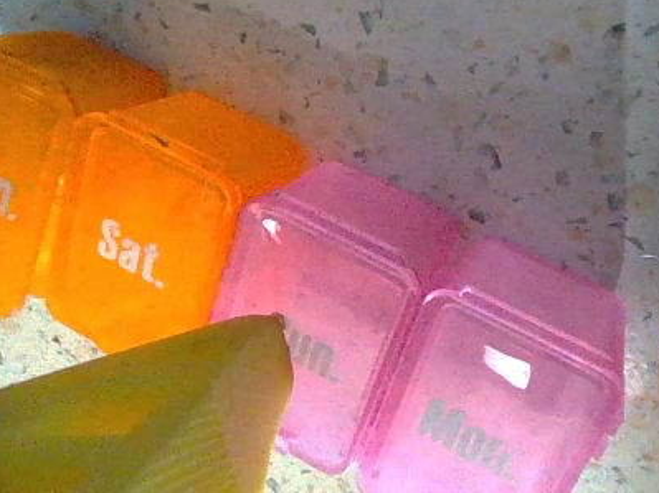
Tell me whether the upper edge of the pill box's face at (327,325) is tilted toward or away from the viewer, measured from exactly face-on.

toward

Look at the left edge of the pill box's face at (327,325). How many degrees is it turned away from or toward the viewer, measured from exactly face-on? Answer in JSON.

{"direction": "away", "degrees": 30}

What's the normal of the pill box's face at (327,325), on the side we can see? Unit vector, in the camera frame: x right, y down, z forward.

(-0.45, 0.38, -0.81)

